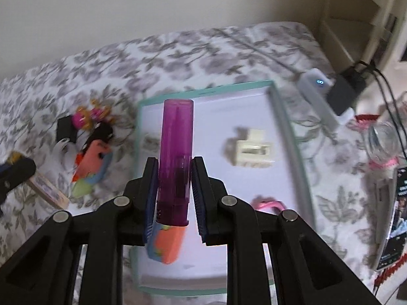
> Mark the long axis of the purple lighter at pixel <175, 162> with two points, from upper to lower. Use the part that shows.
<179, 99> and <171, 225>
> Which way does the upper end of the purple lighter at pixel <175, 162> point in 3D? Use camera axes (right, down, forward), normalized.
[0.05, -1.00, 0.00]
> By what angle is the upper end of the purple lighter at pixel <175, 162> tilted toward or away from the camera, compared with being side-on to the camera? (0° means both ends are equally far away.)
3° toward
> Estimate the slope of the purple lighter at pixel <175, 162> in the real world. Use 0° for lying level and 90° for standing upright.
21°
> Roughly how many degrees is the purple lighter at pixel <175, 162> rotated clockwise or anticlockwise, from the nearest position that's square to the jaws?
4° clockwise
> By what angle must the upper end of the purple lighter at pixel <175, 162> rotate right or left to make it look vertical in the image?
turn it 4° left
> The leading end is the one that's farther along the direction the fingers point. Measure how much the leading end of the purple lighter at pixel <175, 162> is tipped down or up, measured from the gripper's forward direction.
63° up
